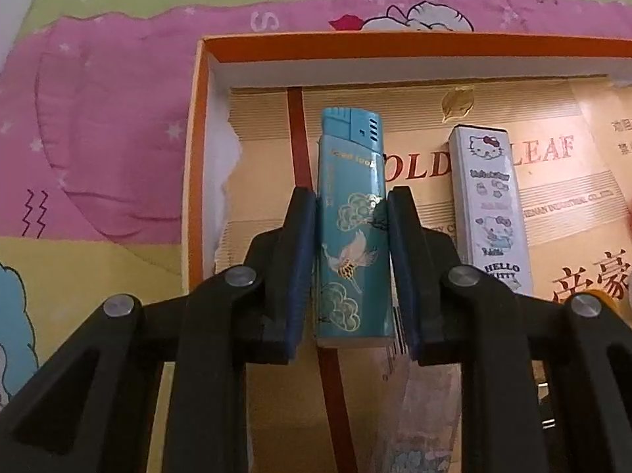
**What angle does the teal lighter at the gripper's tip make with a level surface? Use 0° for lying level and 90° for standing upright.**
1°

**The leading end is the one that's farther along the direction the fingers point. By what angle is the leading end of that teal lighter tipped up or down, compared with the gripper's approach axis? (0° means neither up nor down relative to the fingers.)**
Up by 36°

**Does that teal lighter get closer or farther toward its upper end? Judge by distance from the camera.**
Farther

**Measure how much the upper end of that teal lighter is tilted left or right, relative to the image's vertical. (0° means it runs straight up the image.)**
Left by 3°

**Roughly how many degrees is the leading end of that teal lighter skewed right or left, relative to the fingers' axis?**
Left by 3°

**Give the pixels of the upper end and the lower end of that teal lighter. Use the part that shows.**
(347, 107) and (358, 346)

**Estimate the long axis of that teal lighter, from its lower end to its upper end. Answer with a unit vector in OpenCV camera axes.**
[0.00, -0.95, 0.33]

